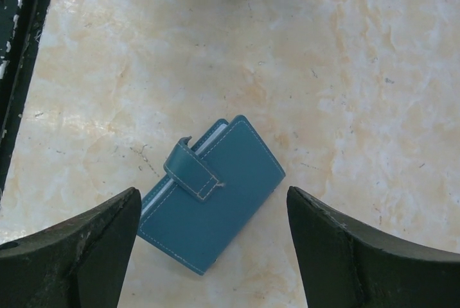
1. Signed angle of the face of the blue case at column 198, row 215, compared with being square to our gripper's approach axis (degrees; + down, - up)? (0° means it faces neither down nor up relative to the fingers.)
-29
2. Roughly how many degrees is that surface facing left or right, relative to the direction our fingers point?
24 deg right
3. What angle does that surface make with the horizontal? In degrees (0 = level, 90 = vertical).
25 deg
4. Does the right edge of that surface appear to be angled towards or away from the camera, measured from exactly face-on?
away from the camera
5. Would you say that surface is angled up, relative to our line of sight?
no
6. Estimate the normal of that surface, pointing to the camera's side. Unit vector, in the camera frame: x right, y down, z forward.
[0.40, 0.32, -0.86]
